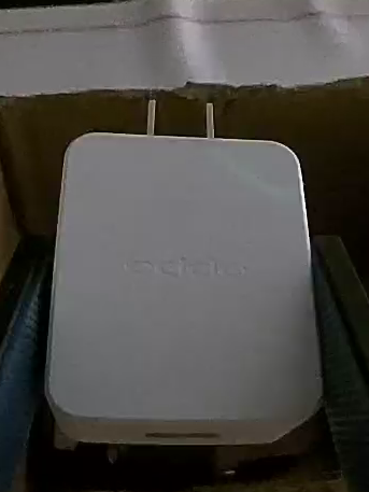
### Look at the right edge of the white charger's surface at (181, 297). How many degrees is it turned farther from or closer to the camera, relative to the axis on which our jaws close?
4 degrees farther

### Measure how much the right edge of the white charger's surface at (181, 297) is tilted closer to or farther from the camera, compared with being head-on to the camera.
5 degrees farther

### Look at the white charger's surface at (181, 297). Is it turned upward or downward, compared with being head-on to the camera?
Up

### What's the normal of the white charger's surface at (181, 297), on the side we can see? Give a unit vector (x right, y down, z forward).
x=0.09, y=-0.37, z=-0.93

